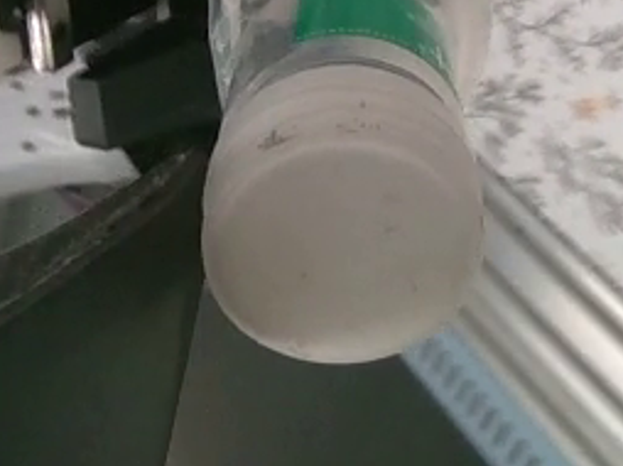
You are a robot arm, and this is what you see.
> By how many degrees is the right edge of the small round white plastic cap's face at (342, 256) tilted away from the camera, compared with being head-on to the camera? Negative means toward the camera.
-3
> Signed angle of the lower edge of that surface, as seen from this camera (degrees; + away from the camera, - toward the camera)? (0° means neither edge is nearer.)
33
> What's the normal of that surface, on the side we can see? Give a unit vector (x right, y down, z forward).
[-0.07, 0.53, -0.85]
